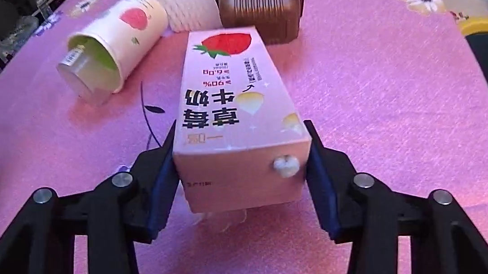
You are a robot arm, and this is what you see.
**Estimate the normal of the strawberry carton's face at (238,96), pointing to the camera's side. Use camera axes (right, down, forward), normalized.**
(-0.04, -0.74, -0.67)

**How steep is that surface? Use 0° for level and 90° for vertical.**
18°

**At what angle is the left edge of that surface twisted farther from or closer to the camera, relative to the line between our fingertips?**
3° farther from the camera

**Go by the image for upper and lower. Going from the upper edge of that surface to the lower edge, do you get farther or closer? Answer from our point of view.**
closer

